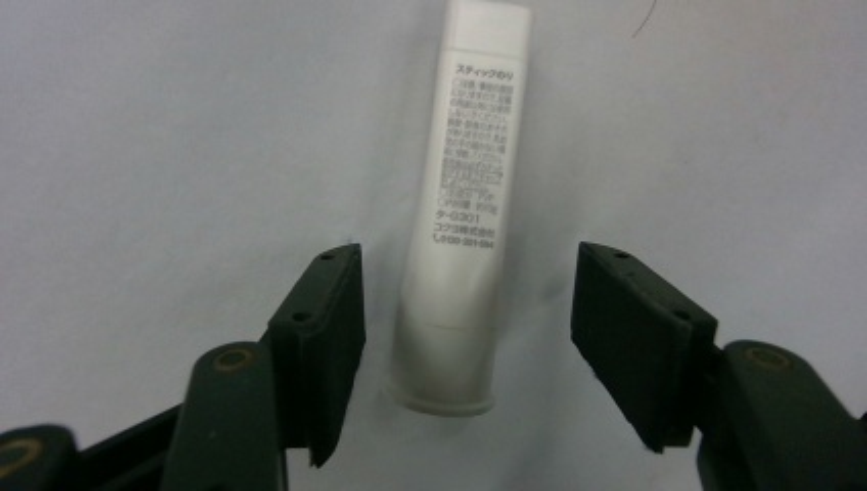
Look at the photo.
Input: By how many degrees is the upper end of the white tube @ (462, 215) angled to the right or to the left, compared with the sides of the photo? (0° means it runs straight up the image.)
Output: to the right by 9 degrees
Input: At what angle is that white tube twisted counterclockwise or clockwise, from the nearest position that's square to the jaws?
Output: clockwise by 10 degrees
